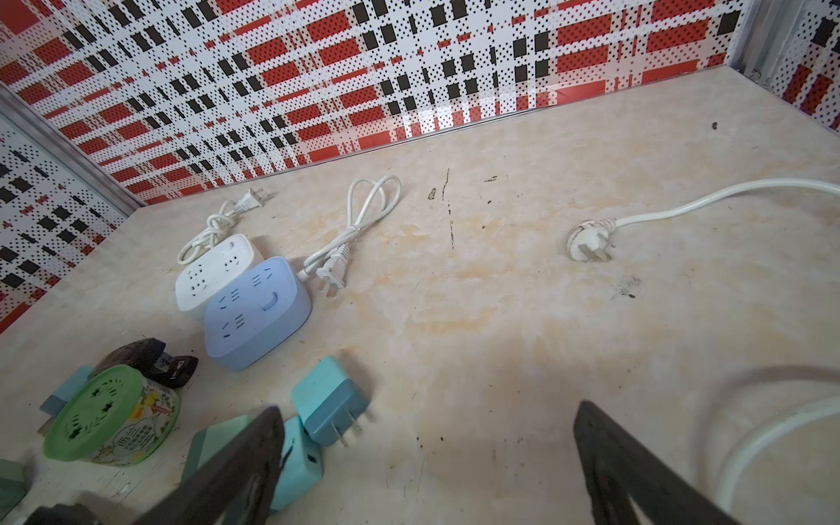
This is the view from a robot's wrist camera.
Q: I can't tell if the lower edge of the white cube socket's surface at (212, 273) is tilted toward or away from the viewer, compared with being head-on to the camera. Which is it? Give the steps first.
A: Normal (right, down, forward): x=-0.30, y=-0.64, z=-0.70
Result: toward
